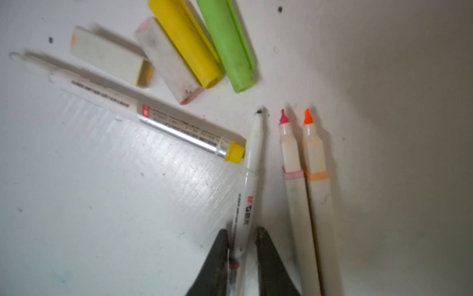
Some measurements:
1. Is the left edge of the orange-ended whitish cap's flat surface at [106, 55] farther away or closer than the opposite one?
farther away
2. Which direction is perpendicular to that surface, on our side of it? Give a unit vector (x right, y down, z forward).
[-0.09, 0.17, -0.98]
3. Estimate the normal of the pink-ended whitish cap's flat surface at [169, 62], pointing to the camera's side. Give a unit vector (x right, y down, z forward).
[-0.12, 0.17, -0.98]
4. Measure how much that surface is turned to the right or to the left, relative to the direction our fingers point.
6 degrees left
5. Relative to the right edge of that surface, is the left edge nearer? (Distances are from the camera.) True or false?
false
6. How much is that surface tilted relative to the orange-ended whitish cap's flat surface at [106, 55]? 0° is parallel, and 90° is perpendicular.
1 degree
